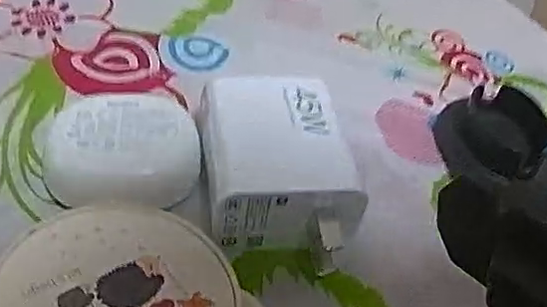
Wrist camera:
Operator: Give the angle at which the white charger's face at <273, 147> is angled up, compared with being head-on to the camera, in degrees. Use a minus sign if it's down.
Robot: 46
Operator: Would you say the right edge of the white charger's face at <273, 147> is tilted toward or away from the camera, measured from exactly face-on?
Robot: Away
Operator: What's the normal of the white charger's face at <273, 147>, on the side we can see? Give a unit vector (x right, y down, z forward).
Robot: [0.10, -0.71, -0.70]
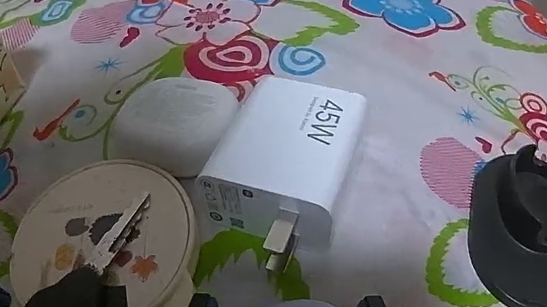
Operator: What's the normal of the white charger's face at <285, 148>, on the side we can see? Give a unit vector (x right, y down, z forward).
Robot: [-0.06, -0.69, -0.72]
